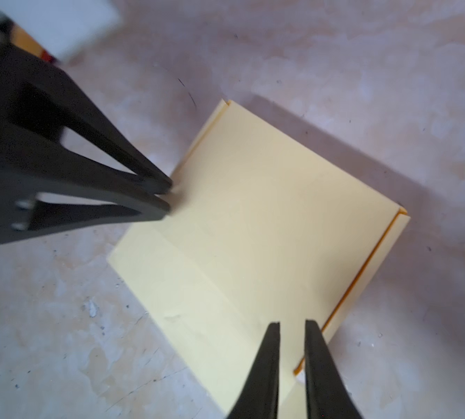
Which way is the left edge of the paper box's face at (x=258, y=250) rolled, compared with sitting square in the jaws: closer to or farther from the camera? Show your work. Normal (right, down, forward): (-0.47, -0.22, -0.85)
Line between the fingertips: (0.97, 0.00, -0.22)
Result: farther from the camera
